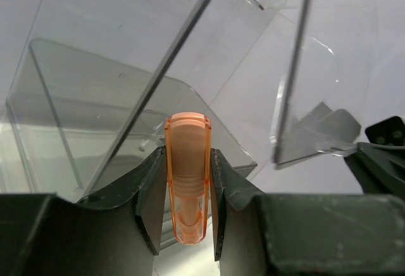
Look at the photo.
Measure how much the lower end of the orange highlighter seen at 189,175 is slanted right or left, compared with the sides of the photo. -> left by 1°
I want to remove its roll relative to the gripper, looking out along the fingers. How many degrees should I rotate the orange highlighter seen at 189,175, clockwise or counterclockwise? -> turn it counterclockwise by 2°
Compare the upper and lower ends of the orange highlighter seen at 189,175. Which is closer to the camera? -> upper
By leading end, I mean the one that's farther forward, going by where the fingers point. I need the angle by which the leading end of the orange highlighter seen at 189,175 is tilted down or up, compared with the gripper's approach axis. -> up by 57°
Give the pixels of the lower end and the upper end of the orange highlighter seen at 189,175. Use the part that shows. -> 189,244 and 190,112
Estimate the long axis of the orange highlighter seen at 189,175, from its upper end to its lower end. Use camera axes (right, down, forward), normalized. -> (-0.03, 0.94, 0.35)
